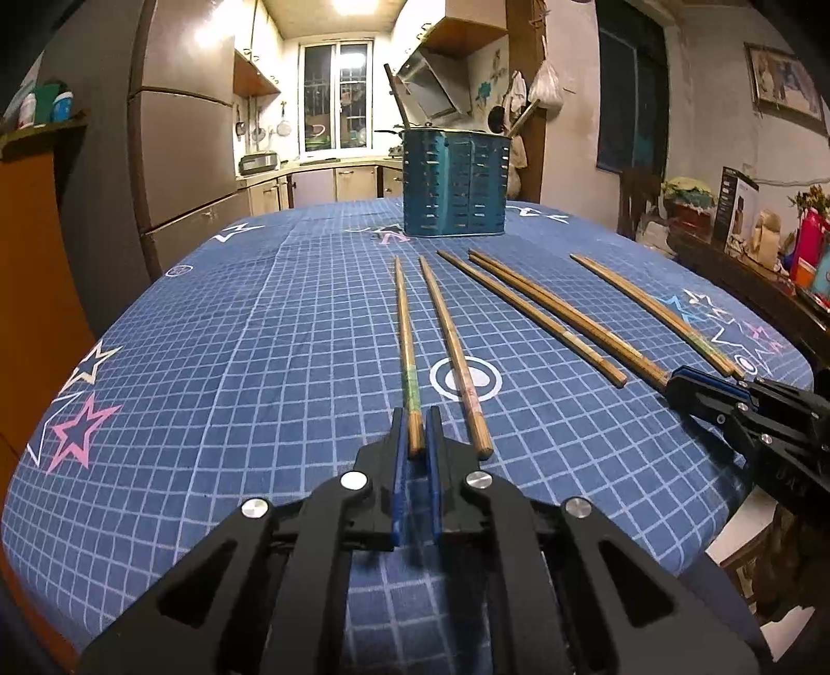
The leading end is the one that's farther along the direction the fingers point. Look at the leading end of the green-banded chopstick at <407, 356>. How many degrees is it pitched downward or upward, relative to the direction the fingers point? 18° up
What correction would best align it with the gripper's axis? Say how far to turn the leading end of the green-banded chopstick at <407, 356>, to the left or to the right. turn it 4° right
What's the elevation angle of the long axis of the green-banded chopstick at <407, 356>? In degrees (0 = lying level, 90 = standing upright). 0°
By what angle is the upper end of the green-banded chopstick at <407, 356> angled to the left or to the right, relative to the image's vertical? 6° left
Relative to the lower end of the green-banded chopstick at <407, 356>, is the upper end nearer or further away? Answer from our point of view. further away
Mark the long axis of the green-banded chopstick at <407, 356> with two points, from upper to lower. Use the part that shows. <397, 256> and <417, 455>
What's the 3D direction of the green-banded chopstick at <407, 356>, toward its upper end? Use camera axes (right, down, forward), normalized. [-0.08, -0.53, 0.85]
